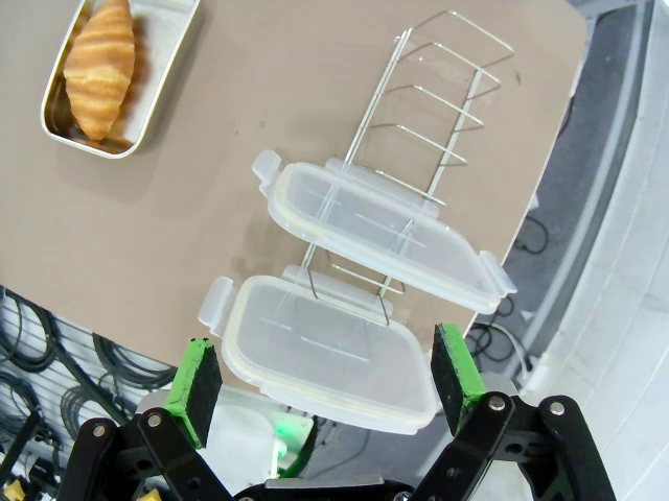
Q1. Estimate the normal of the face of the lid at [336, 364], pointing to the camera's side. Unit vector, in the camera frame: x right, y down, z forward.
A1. x=0.39, y=-0.84, z=-0.38

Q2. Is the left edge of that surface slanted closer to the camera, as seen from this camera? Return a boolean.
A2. True

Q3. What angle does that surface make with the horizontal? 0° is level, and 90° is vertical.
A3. 77 degrees.

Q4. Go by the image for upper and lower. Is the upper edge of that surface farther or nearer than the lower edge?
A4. Farther.

